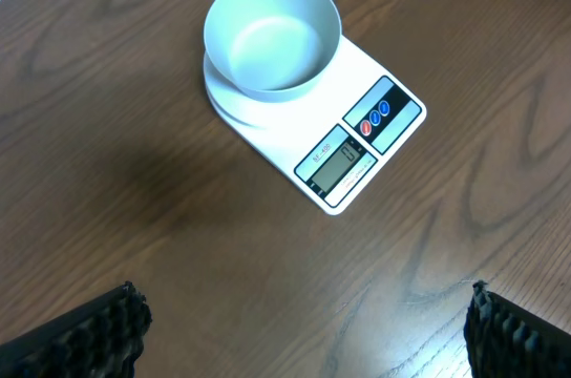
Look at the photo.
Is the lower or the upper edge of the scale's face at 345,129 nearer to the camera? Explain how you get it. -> Normal (right, down, forward): x=0.01, y=-0.14, z=-0.99
Result: Lower
